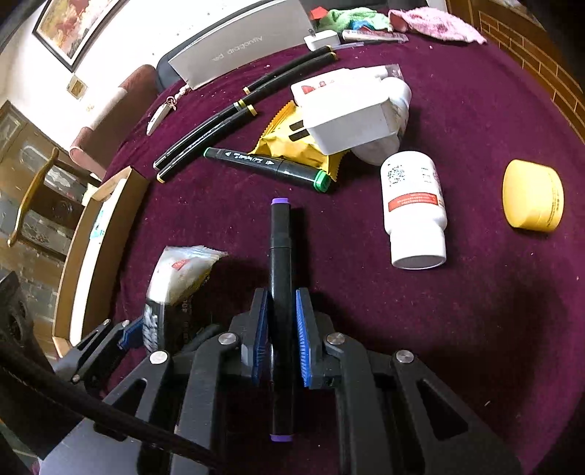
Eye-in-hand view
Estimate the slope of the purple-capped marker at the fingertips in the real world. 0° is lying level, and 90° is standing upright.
1°.
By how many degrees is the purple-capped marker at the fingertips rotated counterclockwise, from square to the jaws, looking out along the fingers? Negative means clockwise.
1
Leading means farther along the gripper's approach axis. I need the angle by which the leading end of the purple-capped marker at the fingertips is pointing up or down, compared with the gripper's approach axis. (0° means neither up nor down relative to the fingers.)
Up by 50°.
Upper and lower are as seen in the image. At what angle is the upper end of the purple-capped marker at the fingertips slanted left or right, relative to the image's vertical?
Left by 1°.
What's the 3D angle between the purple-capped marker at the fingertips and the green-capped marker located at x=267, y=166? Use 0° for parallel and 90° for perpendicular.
52°.
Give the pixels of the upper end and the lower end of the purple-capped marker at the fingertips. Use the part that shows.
x=280, y=197 and x=285, y=441
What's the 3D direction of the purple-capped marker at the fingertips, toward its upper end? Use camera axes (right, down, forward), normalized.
(-0.04, -0.90, 0.44)
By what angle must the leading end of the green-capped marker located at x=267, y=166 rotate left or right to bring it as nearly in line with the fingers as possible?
Turn it right by 48°.
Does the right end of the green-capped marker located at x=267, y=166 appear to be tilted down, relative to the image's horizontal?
Yep.
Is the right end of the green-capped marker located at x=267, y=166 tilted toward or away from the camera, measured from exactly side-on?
Toward.
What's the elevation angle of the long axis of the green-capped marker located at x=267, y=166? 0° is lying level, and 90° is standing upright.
1°.
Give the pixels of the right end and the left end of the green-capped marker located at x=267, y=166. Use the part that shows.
x=331, y=184 and x=203, y=151
